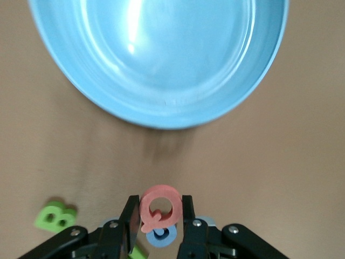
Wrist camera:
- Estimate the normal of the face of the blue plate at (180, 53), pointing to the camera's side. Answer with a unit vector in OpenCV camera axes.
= (0.18, 0.19, -0.97)
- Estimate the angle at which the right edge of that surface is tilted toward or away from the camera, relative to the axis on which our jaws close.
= 10° away
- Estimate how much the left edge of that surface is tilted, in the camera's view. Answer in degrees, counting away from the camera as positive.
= -12
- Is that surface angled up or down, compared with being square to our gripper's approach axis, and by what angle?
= 5° down
